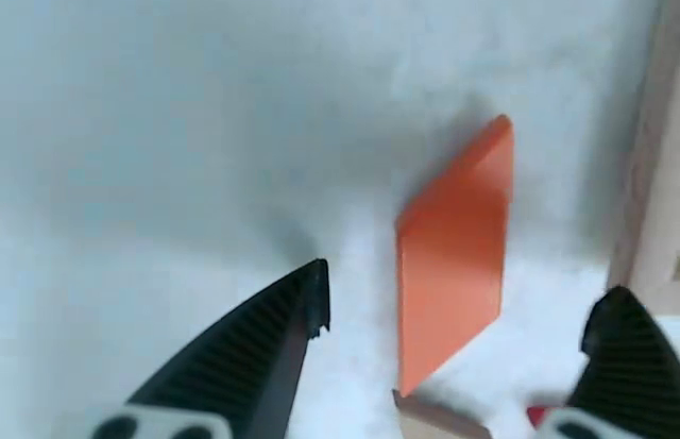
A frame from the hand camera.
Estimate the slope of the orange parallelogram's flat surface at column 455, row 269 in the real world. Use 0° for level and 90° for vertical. 3 degrees
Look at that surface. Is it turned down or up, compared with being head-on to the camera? down
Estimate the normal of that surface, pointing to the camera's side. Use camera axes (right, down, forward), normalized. (0.06, 0.42, -0.90)
